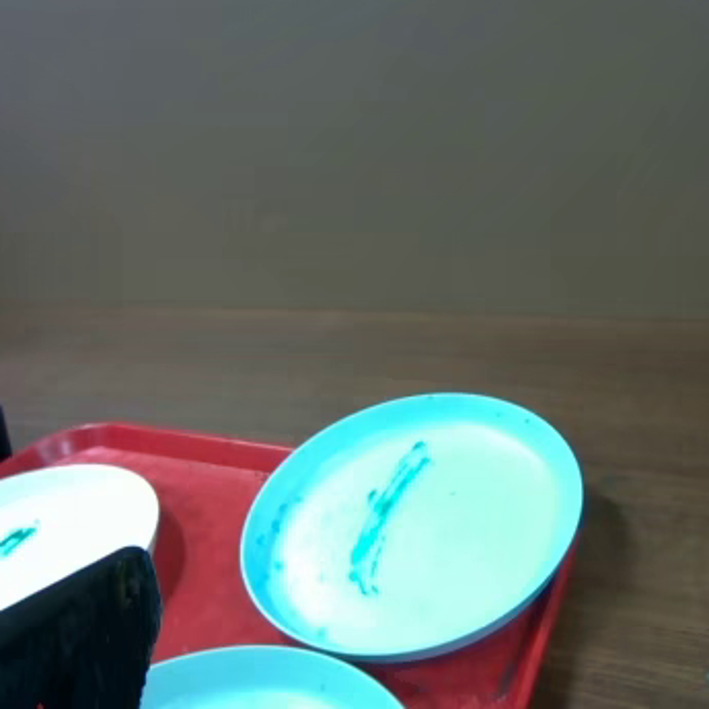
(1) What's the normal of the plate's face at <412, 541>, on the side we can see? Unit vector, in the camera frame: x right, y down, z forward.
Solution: (-0.25, -0.83, -0.50)
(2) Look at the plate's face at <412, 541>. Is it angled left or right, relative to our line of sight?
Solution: Left.
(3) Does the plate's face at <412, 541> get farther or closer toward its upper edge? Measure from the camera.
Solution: Farther.
